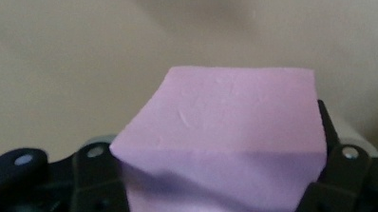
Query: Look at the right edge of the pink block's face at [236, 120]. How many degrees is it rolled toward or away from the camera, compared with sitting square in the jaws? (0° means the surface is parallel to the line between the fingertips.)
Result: Away from the camera by 1 degree
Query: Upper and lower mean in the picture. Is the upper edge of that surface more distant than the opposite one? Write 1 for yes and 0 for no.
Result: 1
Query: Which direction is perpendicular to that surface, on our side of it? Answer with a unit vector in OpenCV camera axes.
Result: x=-0.06, y=-0.87, z=-0.49
